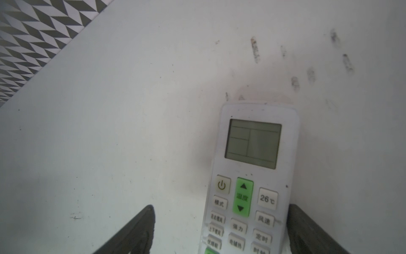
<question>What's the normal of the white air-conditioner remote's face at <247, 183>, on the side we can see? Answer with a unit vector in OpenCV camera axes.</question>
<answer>[-0.50, -0.11, -0.86]</answer>
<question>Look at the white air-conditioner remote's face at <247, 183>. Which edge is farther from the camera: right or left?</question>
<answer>The left edge.</answer>
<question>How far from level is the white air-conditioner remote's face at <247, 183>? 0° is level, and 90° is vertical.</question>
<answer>1°.</answer>
